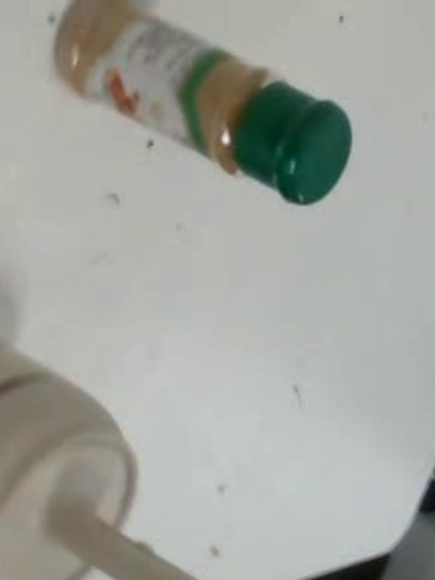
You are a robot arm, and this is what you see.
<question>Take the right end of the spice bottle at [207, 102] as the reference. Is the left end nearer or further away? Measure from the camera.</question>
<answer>further away</answer>
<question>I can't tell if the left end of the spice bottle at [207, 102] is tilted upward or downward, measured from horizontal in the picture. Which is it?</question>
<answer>up</answer>
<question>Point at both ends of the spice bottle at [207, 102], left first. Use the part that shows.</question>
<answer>[58, 31] and [343, 168]</answer>
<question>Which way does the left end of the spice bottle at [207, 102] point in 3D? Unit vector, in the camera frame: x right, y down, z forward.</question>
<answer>(-0.76, -0.39, 0.52)</answer>
